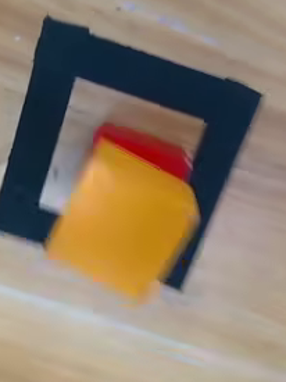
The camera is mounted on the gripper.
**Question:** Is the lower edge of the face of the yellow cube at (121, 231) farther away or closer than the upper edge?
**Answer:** farther away

